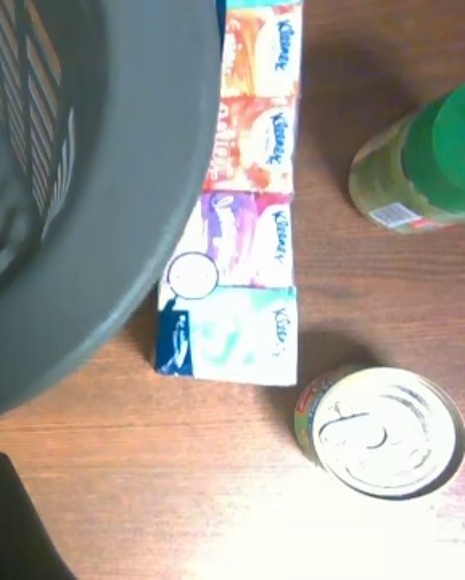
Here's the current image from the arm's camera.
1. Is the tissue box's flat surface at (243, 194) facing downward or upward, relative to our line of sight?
Up.
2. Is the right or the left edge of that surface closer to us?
Left.
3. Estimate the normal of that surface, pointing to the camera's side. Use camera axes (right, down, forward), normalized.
[0.28, -0.07, -0.96]
